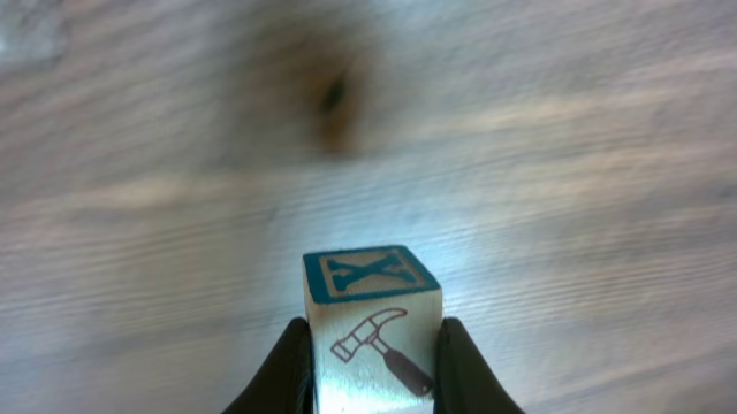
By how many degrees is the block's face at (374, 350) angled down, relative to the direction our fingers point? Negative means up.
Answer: -18
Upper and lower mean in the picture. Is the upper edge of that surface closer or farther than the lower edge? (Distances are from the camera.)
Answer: Closer
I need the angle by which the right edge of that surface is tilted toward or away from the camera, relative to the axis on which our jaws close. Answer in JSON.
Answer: {"direction": "away", "degrees": 5}
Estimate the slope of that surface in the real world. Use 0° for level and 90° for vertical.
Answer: 18°
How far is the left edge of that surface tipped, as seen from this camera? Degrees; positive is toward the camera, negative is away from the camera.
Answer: 7
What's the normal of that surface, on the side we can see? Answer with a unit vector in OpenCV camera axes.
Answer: (0.09, 0.14, -0.99)
